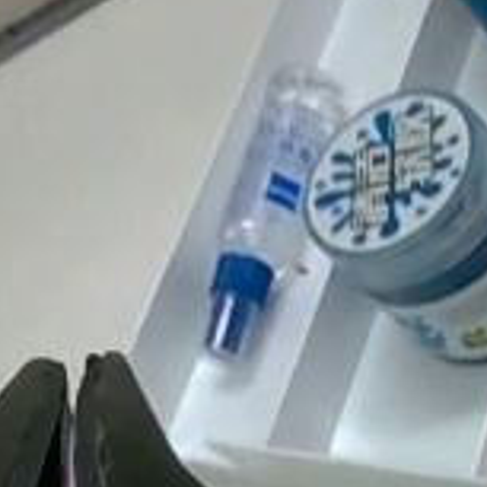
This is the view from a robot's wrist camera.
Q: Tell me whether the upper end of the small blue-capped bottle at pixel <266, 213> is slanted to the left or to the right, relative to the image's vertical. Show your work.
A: Ends: upper <312, 68>; lower <219, 358>
Result: Right
